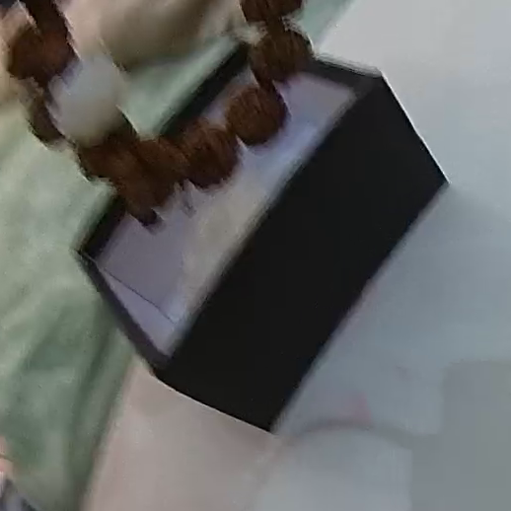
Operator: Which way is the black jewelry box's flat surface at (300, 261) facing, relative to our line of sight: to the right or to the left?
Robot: to the right
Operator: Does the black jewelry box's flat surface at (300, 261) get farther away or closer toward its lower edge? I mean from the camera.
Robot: farther away
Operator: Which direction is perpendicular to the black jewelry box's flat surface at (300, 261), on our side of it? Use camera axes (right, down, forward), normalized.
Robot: (0.48, 0.36, -0.80)
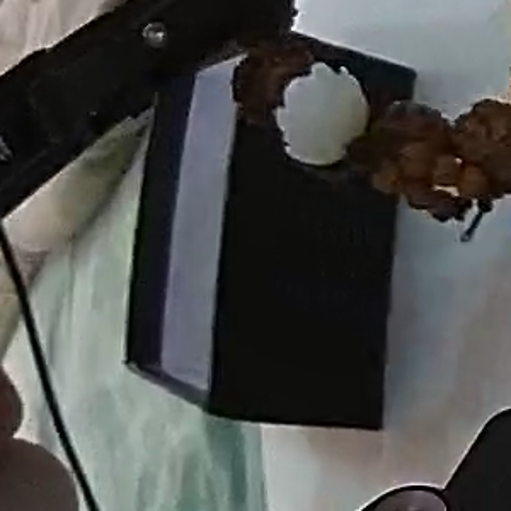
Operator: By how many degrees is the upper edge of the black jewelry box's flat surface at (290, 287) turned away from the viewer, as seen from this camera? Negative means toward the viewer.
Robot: -2
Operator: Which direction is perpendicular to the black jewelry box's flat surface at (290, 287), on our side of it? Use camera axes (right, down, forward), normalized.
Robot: (0.36, 0.02, -0.93)
